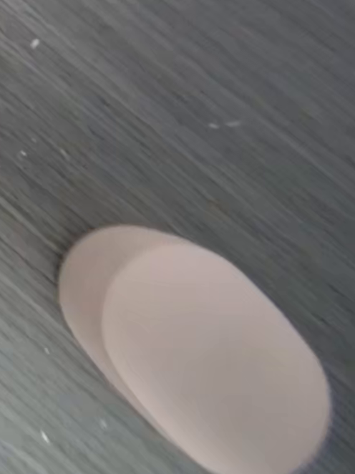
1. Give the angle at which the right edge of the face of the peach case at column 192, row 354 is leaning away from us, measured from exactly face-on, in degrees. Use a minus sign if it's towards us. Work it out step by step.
Normal (right, down, forward): (0.60, 0.25, -0.76)
Result: 39
